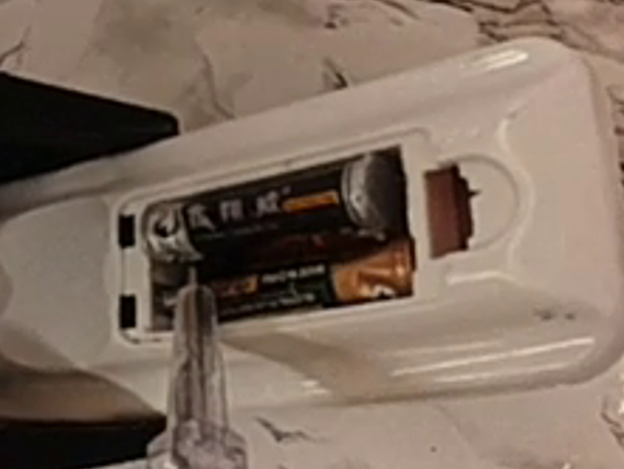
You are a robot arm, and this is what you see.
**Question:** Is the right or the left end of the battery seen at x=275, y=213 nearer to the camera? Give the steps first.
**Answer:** Ends: left x=143, y=238; right x=406, y=186
Axis, right to left (right, down, forward): (-0.84, 0.15, 0.52)
Result: Right.

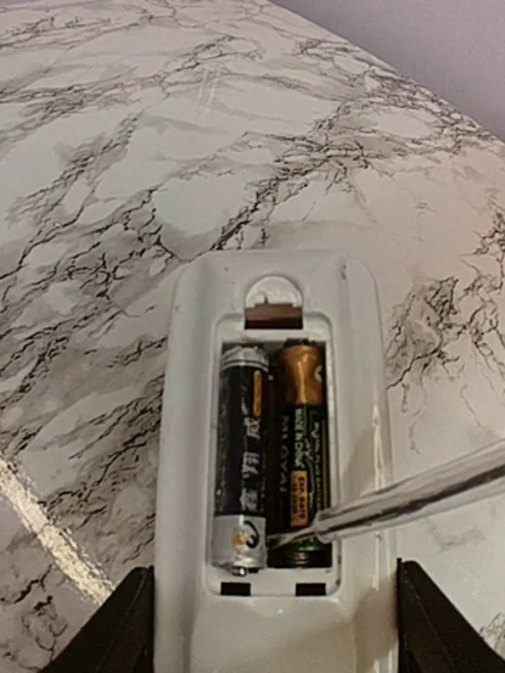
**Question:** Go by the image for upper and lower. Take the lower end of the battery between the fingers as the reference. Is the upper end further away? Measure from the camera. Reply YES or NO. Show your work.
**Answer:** Ends: upper x=249, y=346; lower x=236, y=575
Axis, lower to upper (right, down, forward): (0.05, -0.88, 0.48)
Result: YES

